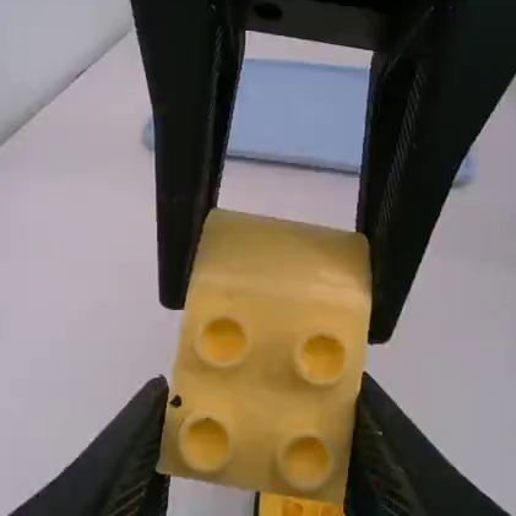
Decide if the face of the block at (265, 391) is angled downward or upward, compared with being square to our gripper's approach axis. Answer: Up.
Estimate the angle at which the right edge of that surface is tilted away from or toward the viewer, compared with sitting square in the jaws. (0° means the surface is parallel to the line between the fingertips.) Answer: 3 degrees toward.
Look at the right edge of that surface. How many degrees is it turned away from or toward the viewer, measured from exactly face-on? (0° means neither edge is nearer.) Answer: 3 degrees toward.
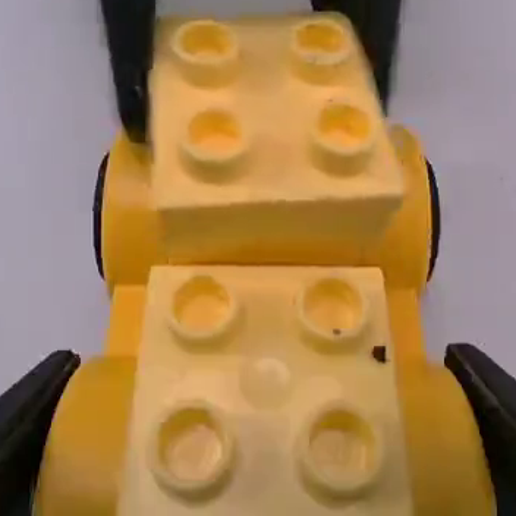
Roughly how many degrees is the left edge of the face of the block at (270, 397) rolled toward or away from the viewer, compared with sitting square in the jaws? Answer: 2 degrees toward.
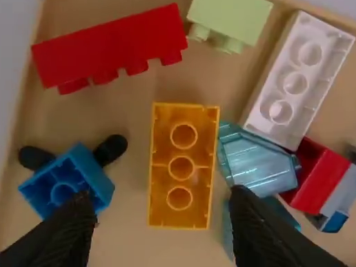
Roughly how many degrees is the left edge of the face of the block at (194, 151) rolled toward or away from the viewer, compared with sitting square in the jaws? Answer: 4 degrees away.
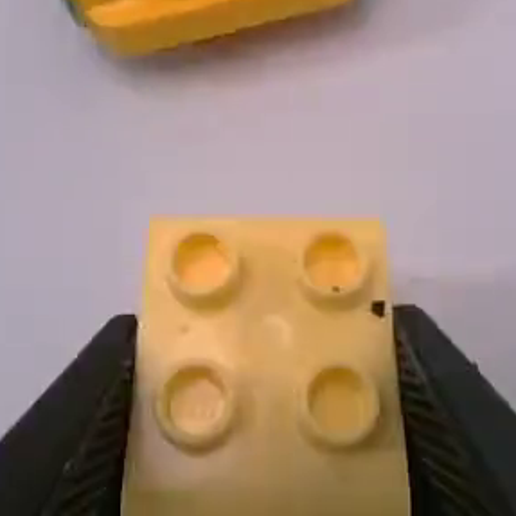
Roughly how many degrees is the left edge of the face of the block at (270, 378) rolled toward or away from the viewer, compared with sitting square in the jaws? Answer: 1 degree toward.
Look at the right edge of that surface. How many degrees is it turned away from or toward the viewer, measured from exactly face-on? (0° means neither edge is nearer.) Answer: 0 degrees.
